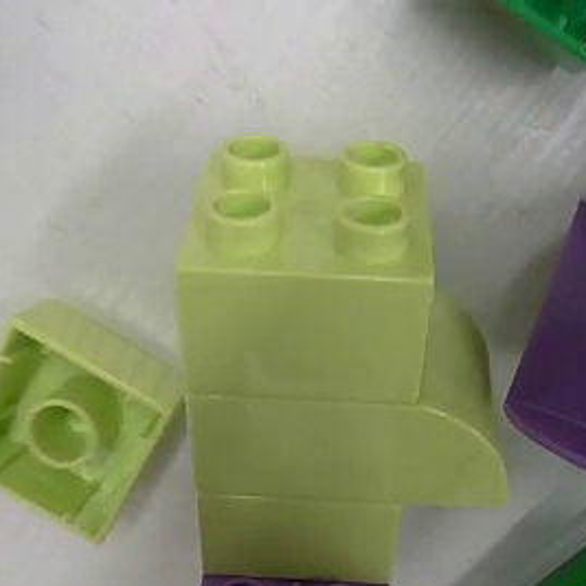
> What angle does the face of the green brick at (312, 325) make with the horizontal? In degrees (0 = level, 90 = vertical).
20 degrees
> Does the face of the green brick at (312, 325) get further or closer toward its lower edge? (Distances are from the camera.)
further
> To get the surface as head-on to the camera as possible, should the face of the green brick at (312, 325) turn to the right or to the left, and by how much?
turn it right by 13 degrees
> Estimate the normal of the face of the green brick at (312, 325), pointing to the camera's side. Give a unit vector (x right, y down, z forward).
x=-0.21, y=0.48, z=-0.85
